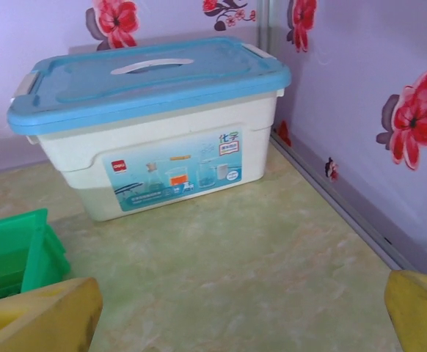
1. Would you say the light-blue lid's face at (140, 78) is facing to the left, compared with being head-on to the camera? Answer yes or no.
yes
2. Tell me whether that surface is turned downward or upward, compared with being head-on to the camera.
up
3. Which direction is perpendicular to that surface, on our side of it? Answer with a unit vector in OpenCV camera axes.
[-0.08, -0.79, -0.61]
